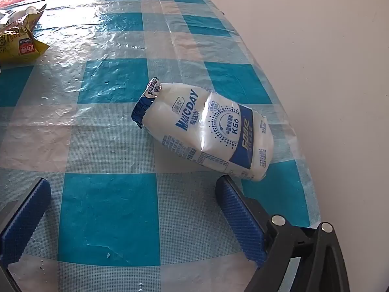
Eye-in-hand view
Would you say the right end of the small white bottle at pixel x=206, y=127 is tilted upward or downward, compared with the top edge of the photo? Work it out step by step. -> Ends: right x=272, y=159; left x=139, y=97
Result: downward
